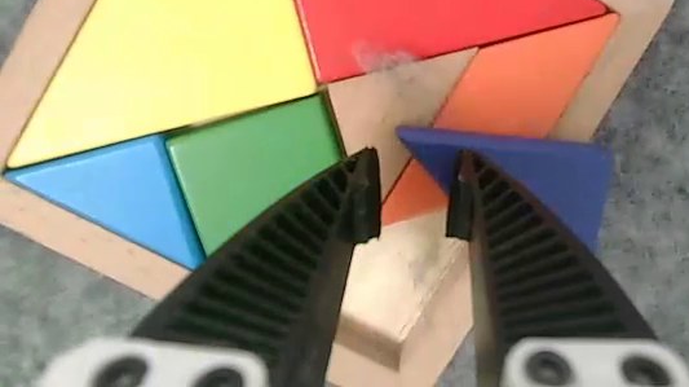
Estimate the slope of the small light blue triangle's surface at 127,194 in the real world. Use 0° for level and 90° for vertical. 2 deg
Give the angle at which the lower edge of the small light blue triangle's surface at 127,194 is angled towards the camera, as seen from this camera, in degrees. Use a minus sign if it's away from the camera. -20
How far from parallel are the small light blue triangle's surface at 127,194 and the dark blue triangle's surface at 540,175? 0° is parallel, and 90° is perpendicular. 9 deg
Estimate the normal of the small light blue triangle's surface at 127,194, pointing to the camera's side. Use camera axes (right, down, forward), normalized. [-0.04, 0.34, -0.94]
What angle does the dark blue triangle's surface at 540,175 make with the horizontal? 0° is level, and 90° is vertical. 11 deg
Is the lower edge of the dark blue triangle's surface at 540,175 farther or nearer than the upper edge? Farther
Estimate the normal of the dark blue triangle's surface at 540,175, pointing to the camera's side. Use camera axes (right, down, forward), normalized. [-0.10, 0.46, -0.88]
